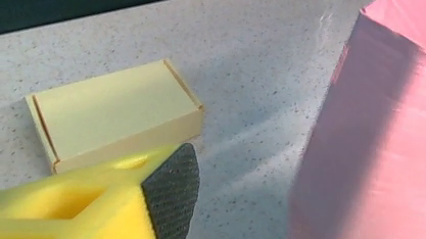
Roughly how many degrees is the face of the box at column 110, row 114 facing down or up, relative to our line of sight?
Up by 44°
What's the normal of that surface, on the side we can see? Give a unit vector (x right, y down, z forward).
[0.07, -0.68, -0.73]
